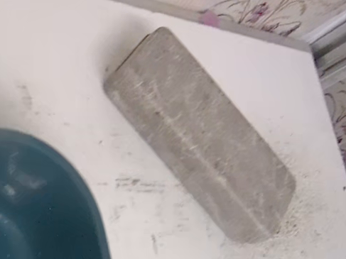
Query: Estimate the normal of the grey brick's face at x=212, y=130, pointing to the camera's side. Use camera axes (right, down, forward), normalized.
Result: [0.65, -0.40, -0.65]
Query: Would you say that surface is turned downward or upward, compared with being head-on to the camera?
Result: upward
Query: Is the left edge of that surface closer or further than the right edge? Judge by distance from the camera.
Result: closer
